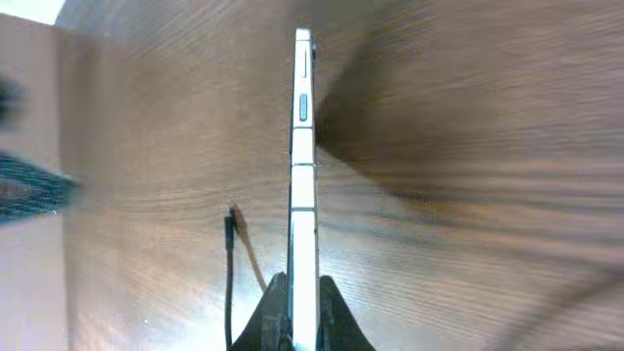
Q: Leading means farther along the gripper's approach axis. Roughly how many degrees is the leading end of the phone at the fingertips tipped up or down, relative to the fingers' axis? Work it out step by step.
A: Ends: upper (303, 28); lower (303, 349)
Axis, lower to upper (right, down, forward): (-0.01, -0.83, 0.55)
Fingers: (0.00, -0.42, 0.91)
Result: 32 deg up
